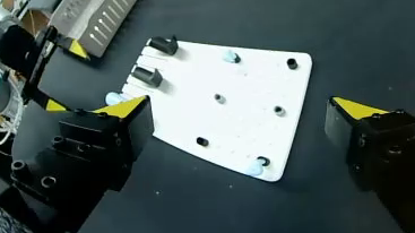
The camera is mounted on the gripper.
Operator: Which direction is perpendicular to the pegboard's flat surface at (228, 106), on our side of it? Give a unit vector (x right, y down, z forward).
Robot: x=-0.49, y=-0.29, z=-0.82
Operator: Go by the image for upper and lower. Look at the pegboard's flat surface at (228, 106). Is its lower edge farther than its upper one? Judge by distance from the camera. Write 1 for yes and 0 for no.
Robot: 0
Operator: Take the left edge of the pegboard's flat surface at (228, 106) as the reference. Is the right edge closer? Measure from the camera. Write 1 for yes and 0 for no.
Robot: 1
